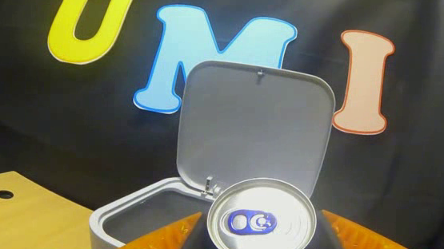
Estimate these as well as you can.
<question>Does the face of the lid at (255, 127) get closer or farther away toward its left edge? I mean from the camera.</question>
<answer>Farther away.</answer>
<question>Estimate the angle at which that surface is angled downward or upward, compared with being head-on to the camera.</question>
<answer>Down by 12 deg.</answer>
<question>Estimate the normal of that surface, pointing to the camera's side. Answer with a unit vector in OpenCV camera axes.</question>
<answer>(-0.27, 0.18, -0.95)</answer>
